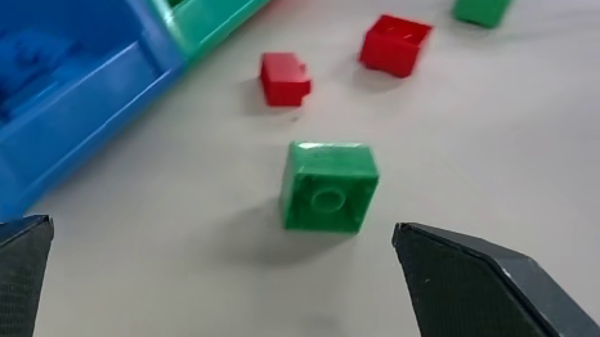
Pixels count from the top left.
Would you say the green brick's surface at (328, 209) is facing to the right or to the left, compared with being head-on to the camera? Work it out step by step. Normal (right, down, forward): [0.07, 0.61, -0.79]
Result: To the right
